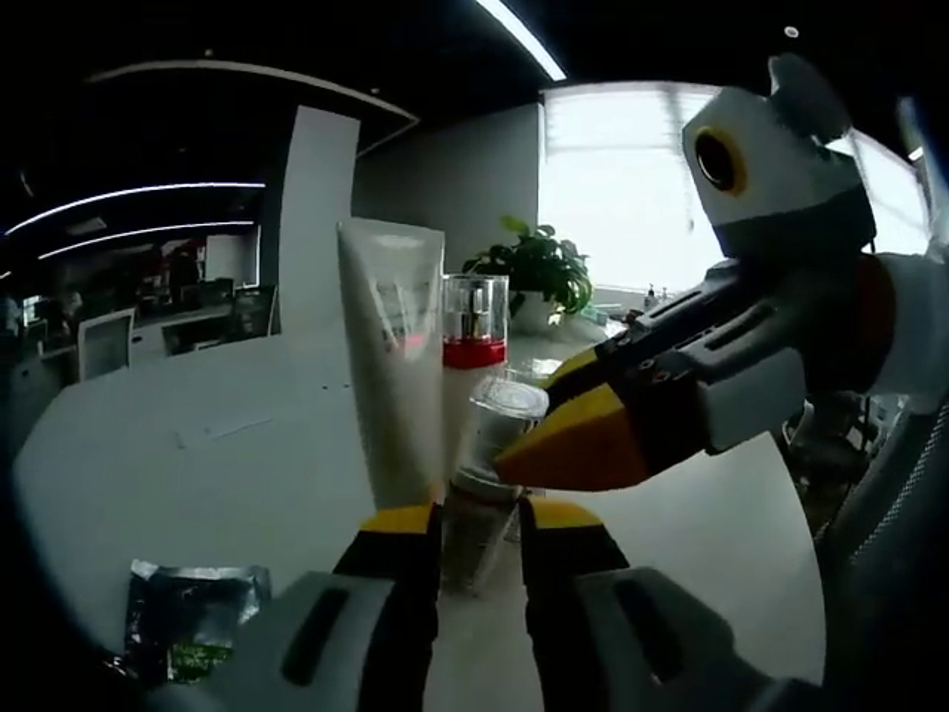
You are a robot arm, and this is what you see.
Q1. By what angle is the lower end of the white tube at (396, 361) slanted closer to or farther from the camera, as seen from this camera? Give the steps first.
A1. Ends: lower (414, 504); upper (391, 216)
Axis, upper to lower (right, down, forward): [0.03, 0.98, 0.19]
Result: Farther from the camera by 14°

